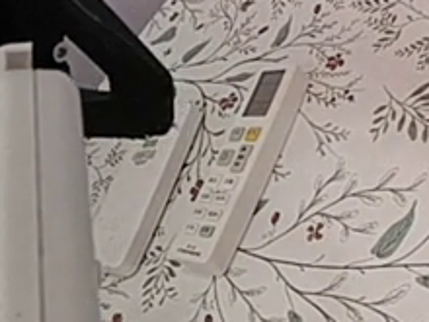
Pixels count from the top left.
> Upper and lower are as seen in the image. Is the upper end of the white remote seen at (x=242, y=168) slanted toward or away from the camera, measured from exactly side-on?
Away
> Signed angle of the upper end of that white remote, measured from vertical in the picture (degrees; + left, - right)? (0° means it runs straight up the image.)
-25
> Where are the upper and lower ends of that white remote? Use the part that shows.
(x=287, y=63) and (x=193, y=270)
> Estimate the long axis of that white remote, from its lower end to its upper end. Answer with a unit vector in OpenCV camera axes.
(0.41, -0.84, 0.36)
